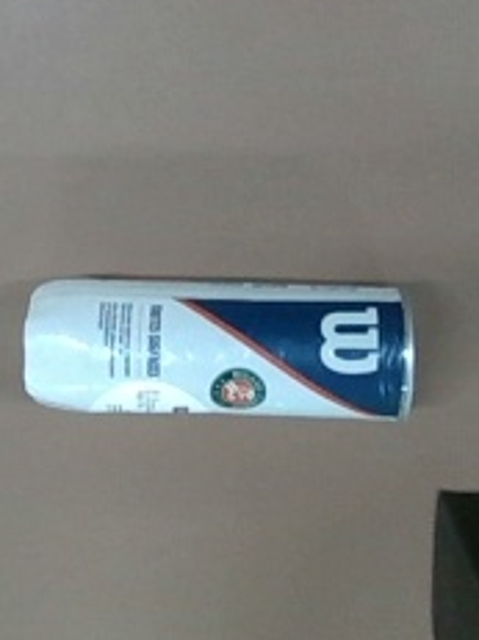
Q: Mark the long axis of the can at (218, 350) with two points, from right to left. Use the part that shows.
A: (413, 355) and (24, 344)
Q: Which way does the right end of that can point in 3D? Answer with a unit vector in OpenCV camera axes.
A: [1.00, 0.02, -0.02]
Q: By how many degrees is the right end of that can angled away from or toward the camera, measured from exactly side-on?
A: toward by 2 degrees
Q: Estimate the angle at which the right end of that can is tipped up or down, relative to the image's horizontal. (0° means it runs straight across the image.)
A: down by 1 degree
